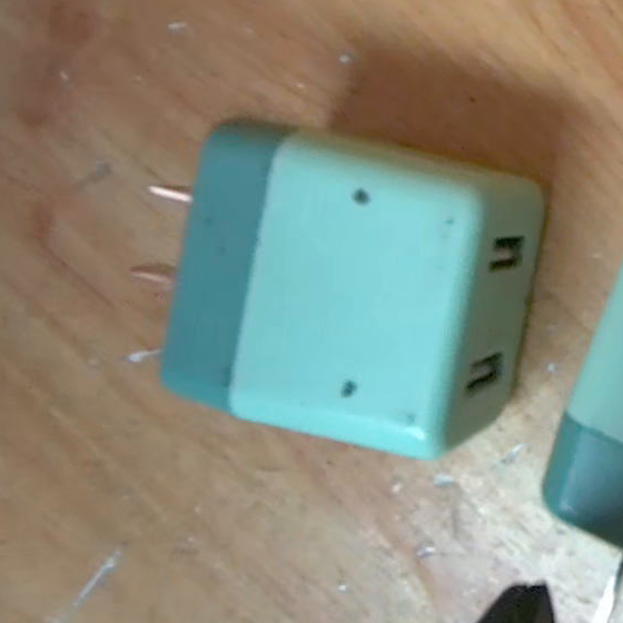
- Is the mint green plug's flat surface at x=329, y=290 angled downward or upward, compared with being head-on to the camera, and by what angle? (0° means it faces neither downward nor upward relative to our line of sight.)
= 5 degrees down
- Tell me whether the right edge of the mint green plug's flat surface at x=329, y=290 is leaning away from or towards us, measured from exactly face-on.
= towards
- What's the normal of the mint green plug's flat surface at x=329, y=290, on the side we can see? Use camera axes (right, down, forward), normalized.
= [-0.59, 0.09, -0.80]
